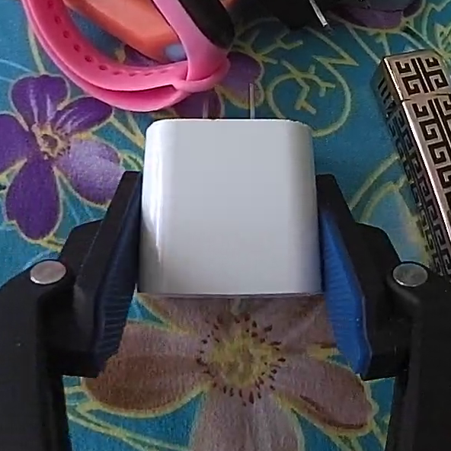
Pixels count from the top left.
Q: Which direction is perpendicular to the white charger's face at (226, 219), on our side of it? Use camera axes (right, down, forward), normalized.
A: (-0.01, -0.15, -0.99)
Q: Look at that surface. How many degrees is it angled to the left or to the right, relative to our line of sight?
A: 0 degrees
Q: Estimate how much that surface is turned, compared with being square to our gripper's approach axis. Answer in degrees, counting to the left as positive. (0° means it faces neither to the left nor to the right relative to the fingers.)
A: 2
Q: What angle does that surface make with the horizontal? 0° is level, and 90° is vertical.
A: 2 degrees
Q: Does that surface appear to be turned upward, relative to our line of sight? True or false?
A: true
